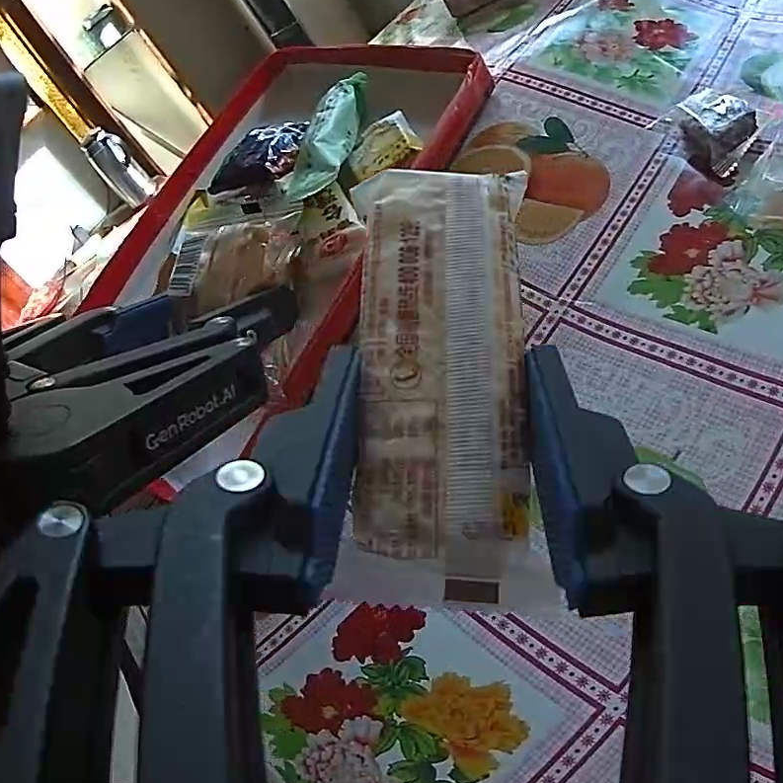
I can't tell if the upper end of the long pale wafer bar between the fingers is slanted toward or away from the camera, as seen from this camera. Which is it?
away
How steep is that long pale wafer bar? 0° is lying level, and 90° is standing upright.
13°
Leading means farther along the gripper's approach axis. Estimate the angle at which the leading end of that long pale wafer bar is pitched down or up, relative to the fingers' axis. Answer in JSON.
{"direction": "up", "degrees": 41}
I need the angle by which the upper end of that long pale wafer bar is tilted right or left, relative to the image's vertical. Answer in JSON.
{"direction": "none", "degrees": 0}
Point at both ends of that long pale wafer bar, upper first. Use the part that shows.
column 437, row 169 and column 438, row 606
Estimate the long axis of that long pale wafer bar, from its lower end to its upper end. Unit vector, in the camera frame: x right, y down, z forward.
[0.03, -0.96, 0.29]
